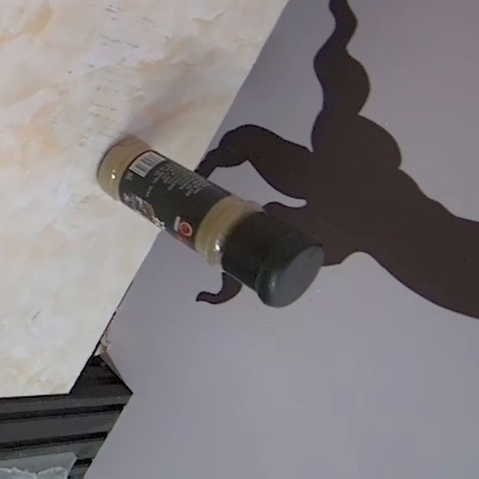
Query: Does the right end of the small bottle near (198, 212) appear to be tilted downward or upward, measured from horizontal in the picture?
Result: Down
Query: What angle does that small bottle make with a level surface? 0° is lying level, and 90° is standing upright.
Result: 89 degrees
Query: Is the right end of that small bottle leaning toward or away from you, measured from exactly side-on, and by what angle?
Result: Toward by 24 degrees
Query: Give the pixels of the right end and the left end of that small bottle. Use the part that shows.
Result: (310, 285) and (106, 152)
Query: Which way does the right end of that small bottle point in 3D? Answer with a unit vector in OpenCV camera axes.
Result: (0.77, 0.53, -0.36)
